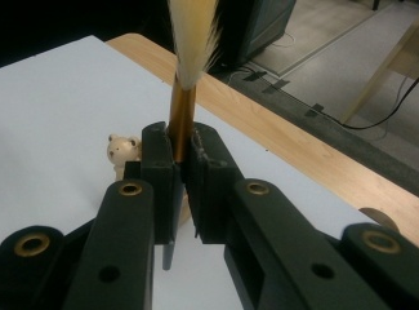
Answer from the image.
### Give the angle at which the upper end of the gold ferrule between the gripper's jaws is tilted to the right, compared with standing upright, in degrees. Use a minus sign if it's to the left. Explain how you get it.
Ends: upper (x=185, y=77); lower (x=178, y=162)
Axis, lower to upper (right, down, forward): x=0.11, y=-0.89, z=-0.44
Up: x=0.18, y=-0.65, z=-0.74
Result: -4

